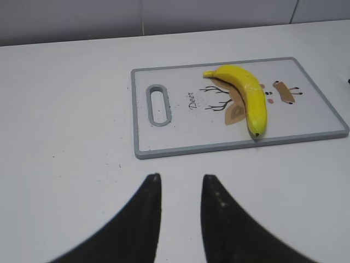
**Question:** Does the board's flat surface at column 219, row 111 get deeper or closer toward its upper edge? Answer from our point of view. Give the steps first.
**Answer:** Normal (right, down, forward): [0.02, -0.65, -0.76]
Result: Deeper

